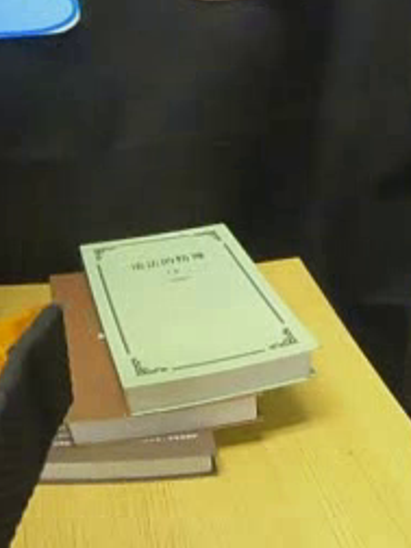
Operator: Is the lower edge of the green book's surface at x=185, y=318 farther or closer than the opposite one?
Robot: Closer
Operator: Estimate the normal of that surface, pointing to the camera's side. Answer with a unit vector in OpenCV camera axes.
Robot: x=-0.09, y=-0.85, z=-0.52
